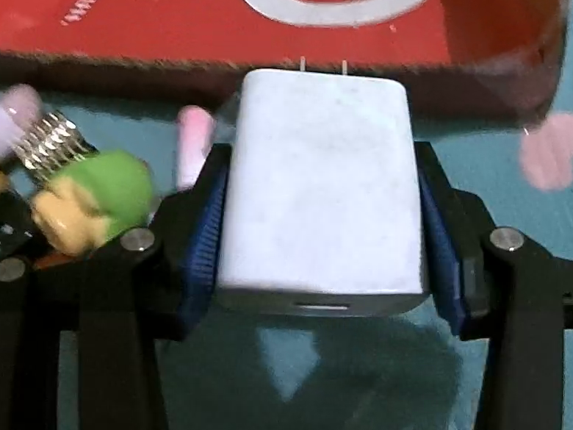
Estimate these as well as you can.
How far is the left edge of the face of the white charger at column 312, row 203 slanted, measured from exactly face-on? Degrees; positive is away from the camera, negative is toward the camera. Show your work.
Normal (right, down, forward): [0.06, -0.39, -0.92]
Result: -7
